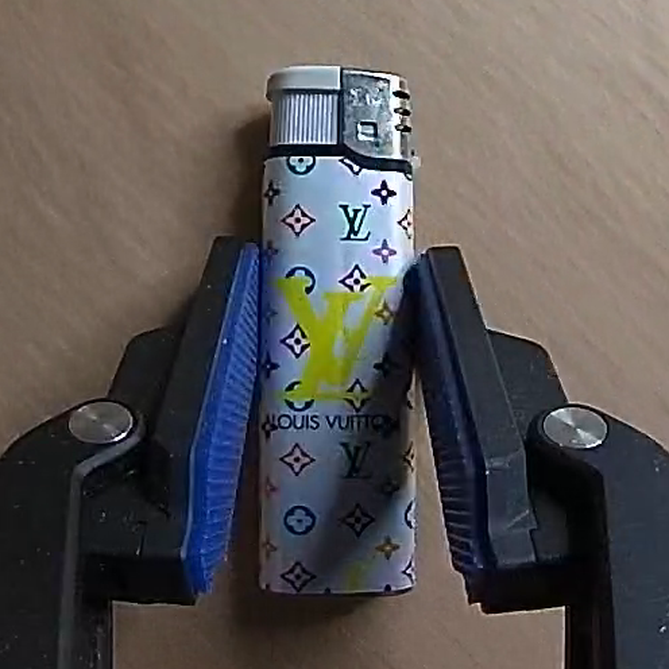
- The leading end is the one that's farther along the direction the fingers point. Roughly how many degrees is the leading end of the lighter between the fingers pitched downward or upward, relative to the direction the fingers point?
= upward by 52°
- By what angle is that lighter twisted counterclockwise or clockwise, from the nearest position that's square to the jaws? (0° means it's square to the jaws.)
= 0°
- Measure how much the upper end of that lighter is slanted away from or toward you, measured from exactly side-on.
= away from me by 3°
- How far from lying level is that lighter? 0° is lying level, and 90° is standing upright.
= 1°
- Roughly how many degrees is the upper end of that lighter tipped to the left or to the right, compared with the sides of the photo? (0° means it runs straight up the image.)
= 0°
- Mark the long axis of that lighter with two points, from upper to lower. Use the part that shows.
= (337,66) and (339,597)
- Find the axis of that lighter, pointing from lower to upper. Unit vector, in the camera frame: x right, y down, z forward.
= [0.00, -1.00, 0.05]
